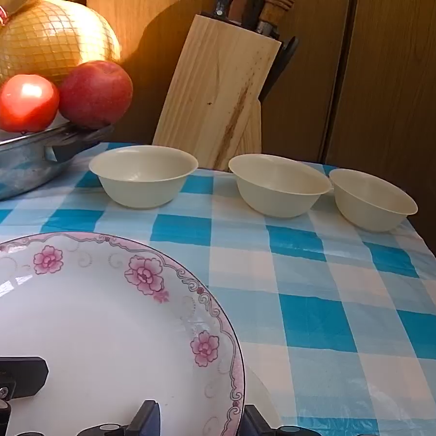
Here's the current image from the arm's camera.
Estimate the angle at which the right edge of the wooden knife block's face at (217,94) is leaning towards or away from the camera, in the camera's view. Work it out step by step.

Normal (right, down, forward): [-0.03, 0.47, -0.88]
Result: 2 deg towards

